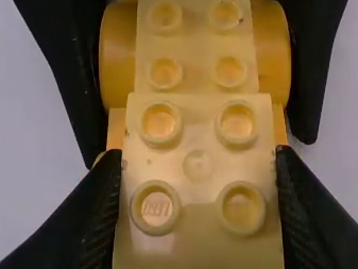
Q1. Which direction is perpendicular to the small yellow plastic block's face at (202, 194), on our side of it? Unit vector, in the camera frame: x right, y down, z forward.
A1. x=-0.07, y=-0.22, z=-0.97

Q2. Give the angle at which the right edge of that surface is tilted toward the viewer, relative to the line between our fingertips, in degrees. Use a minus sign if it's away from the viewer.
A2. 1

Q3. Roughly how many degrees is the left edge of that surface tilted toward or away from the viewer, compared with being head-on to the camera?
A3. Away from the viewer by 1 deg

